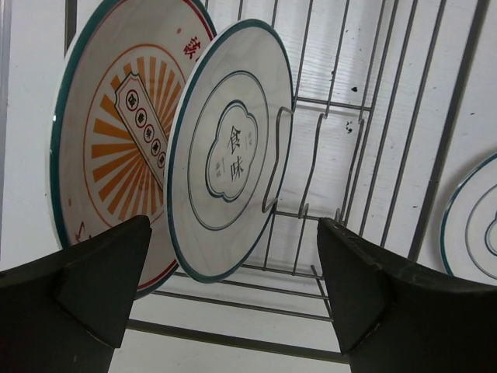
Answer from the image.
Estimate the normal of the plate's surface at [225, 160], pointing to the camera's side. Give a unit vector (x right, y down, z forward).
[0.89, 0.22, -0.41]
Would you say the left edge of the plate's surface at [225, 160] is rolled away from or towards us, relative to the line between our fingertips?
Towards us.
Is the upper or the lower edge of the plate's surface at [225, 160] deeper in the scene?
The lower edge.
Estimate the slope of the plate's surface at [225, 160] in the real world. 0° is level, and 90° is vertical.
65 deg.
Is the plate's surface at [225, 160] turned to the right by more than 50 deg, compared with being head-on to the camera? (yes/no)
Yes.
